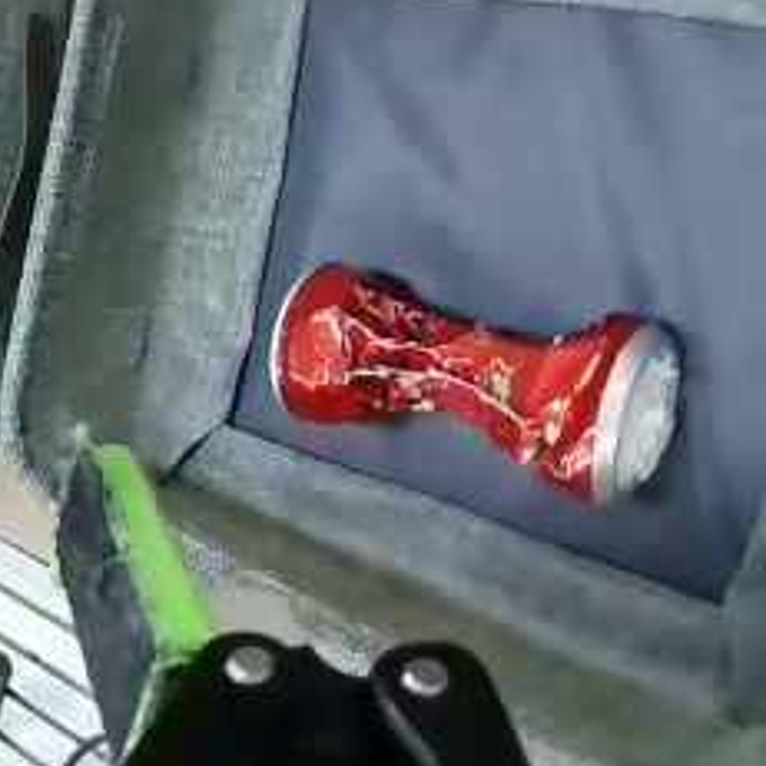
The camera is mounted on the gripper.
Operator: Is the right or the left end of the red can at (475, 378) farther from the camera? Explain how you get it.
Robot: Ends: right (673, 427); left (274, 329)
Axis, left to right (right, down, forward): (0.87, 0.23, -0.44)
Result: the left end
